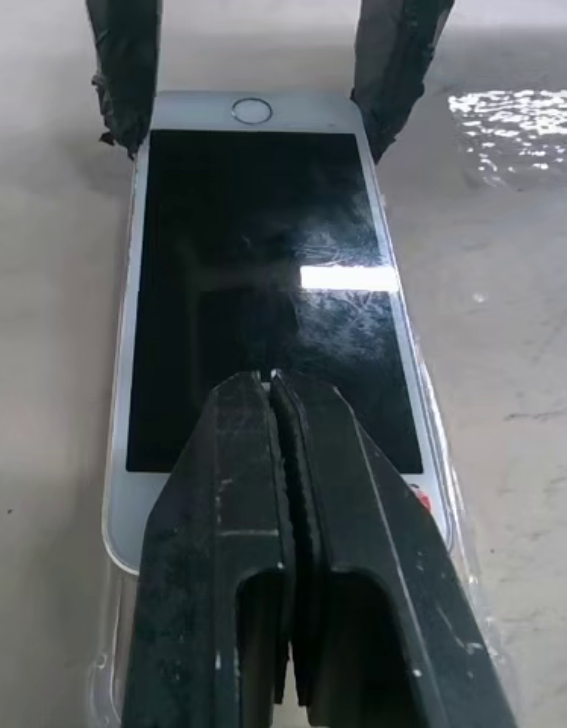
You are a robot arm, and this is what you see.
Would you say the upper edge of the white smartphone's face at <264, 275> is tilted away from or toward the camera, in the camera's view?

Away

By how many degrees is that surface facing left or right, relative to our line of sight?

7° right

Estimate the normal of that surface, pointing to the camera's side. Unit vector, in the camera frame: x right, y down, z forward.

x=0.13, y=-0.51, z=-0.85

